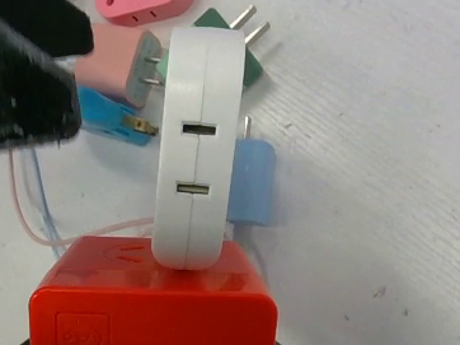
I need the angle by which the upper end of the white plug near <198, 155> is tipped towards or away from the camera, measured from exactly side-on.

Towards by 2 deg

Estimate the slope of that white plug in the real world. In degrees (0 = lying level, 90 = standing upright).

14 deg

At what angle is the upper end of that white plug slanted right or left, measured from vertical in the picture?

Right by 4 deg

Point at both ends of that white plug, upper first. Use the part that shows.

<208, 28> and <189, 270>

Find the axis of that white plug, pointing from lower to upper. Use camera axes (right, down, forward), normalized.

[0.08, -0.99, -0.06]

